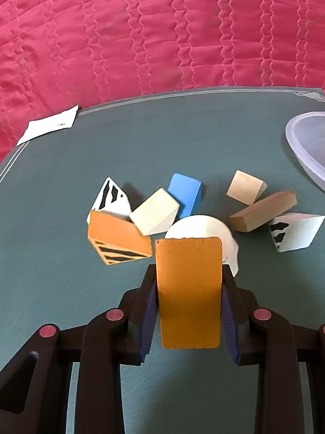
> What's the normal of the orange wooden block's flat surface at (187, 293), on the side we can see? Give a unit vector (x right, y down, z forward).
[-0.13, 0.11, -0.99]
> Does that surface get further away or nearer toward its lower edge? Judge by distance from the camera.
Further away
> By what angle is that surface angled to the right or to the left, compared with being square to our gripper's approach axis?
To the left by 1 degree
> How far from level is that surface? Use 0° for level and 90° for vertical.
48 degrees
